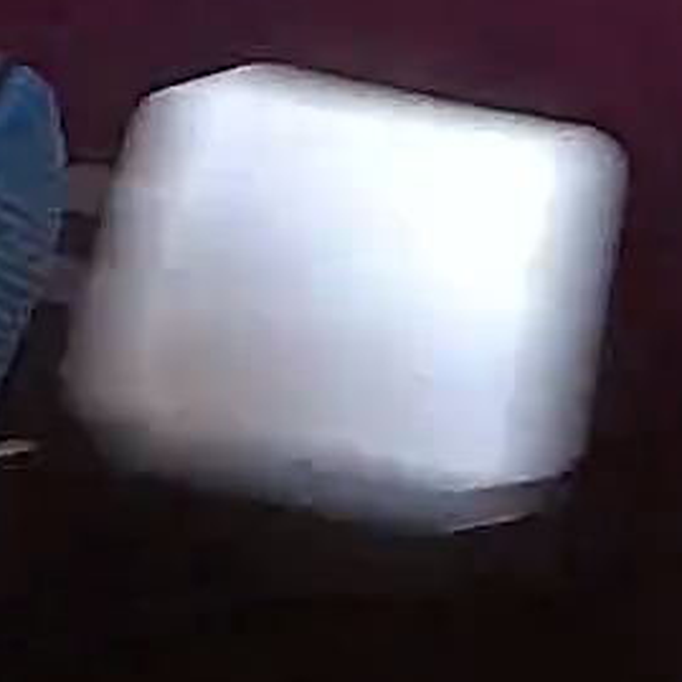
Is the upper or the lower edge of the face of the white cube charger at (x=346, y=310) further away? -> upper
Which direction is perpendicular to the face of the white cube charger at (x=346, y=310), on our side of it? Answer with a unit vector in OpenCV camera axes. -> [0.01, -0.28, -0.96]
